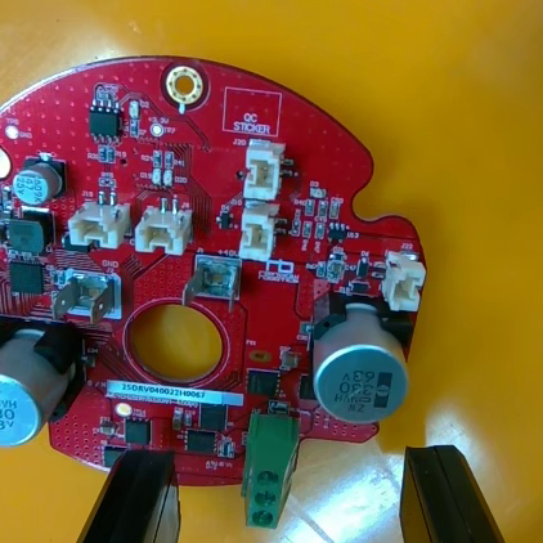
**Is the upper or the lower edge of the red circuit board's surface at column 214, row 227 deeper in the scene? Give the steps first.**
Normal (right, down, forward): x=-0.07, y=0.43, z=-0.90
Result: Lower.

